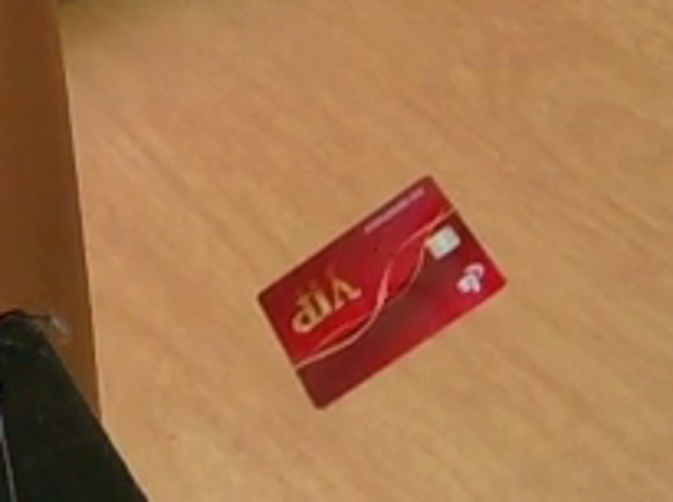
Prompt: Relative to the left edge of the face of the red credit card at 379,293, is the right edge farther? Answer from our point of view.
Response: No

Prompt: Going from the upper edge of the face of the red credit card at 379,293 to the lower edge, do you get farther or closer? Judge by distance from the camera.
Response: Closer

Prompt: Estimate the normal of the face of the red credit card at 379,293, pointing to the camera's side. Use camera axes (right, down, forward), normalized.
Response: (-0.42, -0.30, -0.85)

